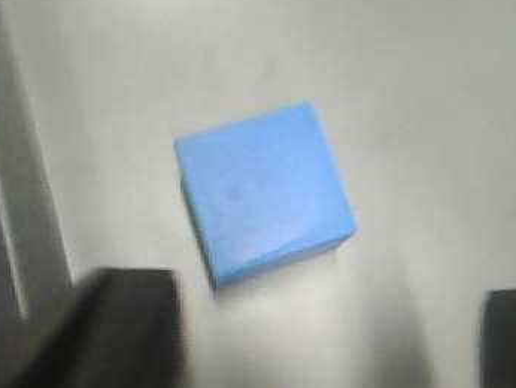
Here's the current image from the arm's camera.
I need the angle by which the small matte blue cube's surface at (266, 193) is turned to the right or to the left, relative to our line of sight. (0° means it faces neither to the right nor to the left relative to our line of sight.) right by 3 deg
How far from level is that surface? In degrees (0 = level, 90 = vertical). 2 deg
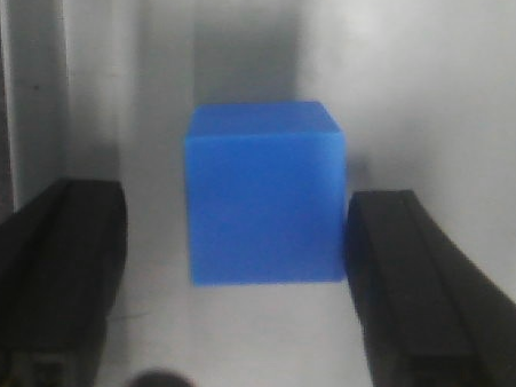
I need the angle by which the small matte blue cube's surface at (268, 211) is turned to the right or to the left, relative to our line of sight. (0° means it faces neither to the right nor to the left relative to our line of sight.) right by 4 deg
